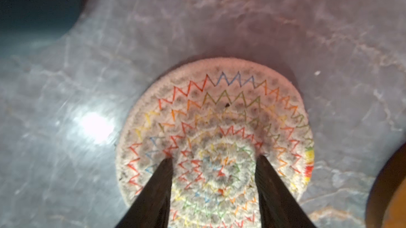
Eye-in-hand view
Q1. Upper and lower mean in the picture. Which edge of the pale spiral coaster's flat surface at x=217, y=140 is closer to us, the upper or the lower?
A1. the upper edge

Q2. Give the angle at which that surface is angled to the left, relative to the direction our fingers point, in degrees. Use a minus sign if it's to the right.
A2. -5

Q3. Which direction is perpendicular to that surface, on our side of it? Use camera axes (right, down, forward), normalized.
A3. (0.03, 0.46, -0.89)

